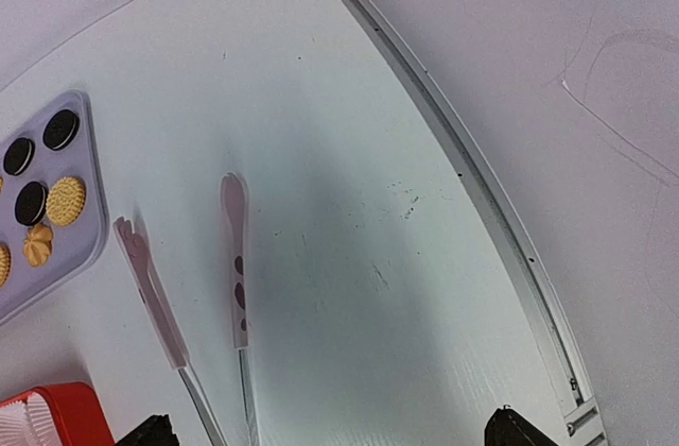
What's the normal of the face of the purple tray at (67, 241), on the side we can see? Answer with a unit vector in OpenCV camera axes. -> (-0.02, -0.29, -0.96)
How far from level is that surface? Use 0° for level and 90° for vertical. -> 0°
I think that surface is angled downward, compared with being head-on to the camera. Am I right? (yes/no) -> no
